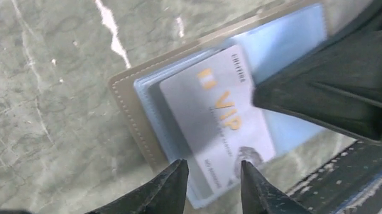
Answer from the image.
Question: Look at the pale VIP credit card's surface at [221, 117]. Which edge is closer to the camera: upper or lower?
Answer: The upper edge.

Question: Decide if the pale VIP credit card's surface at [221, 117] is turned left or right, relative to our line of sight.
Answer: Right.

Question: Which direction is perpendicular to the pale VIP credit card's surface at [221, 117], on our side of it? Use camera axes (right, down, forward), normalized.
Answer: (0.35, 0.21, -0.91)

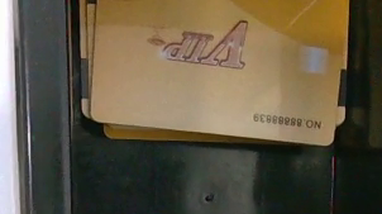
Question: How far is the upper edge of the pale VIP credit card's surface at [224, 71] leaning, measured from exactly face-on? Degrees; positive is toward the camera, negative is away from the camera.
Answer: -13

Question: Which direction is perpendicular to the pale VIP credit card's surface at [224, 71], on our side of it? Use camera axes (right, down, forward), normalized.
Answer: (0.31, -0.16, -0.94)

